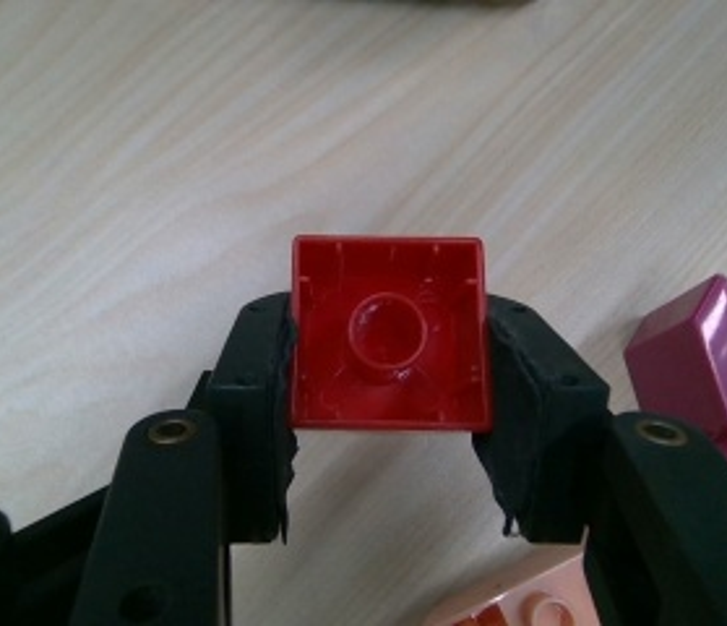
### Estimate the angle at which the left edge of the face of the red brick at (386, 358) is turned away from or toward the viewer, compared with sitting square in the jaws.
0°

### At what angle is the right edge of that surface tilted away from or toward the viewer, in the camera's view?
Away from the viewer by 6°

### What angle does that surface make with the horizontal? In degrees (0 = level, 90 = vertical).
2°

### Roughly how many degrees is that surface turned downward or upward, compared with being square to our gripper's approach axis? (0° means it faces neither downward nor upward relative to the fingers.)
Upward by 35°

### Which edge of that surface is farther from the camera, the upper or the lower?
The upper edge

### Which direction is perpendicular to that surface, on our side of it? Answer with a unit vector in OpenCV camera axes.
x=0.06, y=-0.29, z=-0.95

